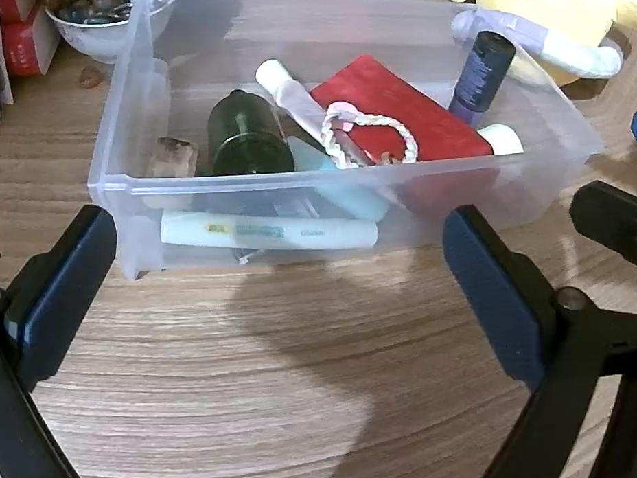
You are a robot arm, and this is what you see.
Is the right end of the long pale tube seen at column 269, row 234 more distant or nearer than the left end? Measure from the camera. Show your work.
Ends: right column 378, row 236; left column 160, row 226
Axis, left to right (right, down, forward): [0.88, 0.02, 0.47]
Result: more distant

